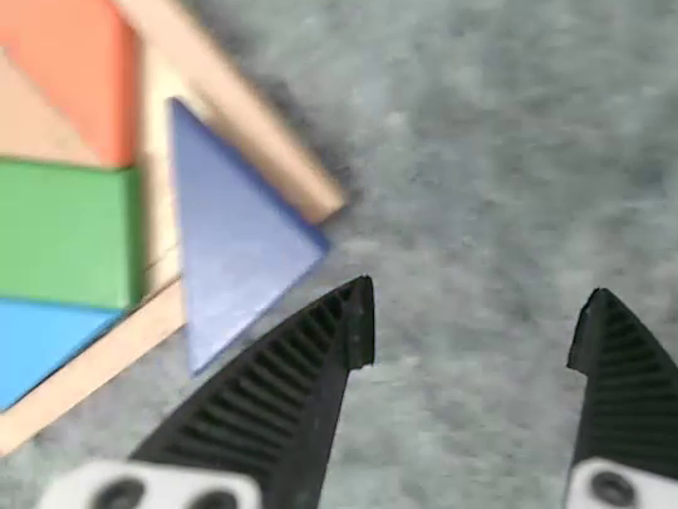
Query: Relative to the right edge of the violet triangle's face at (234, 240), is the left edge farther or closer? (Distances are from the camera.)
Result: farther
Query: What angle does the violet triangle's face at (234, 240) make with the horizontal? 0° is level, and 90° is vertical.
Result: 6 degrees
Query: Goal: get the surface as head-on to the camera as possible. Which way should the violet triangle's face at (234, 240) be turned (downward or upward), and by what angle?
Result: turn it upward by 11 degrees
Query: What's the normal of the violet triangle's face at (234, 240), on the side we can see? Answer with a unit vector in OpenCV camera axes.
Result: x=-0.20, y=0.20, z=-0.96
